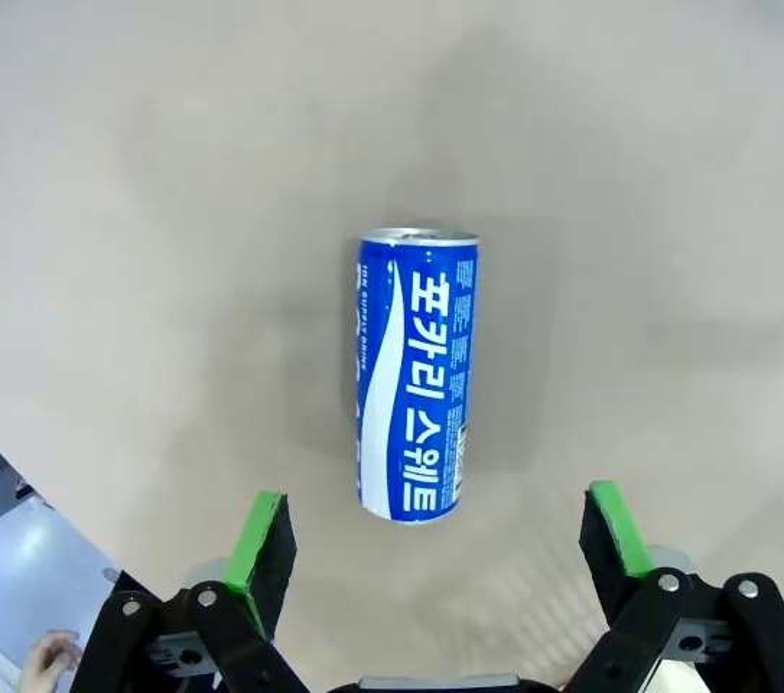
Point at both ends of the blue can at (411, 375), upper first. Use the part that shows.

(411, 228) and (412, 522)

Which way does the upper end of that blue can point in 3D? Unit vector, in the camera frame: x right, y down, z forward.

[-0.01, -0.96, -0.29]

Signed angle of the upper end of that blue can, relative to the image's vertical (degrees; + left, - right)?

0

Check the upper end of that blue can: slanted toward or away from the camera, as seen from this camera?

toward the camera

